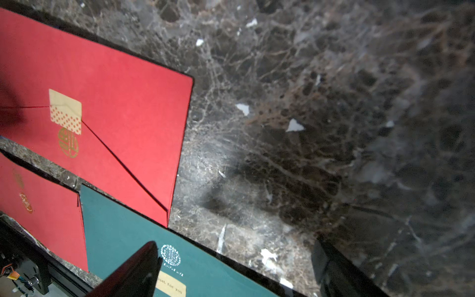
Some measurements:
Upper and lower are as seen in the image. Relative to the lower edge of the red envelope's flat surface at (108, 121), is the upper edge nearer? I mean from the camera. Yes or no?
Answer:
Yes.
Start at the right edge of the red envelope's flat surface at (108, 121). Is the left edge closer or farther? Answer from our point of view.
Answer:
Farther.
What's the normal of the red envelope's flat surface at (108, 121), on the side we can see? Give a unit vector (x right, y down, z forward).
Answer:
[-0.31, 0.24, -0.92]
